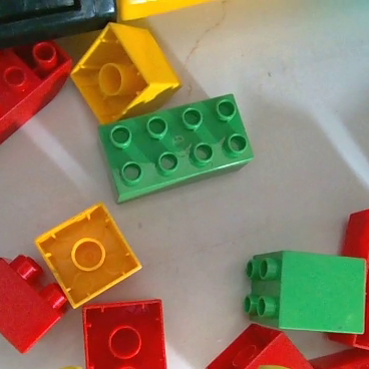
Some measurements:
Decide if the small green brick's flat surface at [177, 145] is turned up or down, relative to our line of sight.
Up
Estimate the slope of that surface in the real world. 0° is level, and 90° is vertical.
2 deg
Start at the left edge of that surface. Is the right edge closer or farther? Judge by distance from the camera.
Farther
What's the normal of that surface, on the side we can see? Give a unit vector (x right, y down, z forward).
[0.23, -0.21, -0.95]
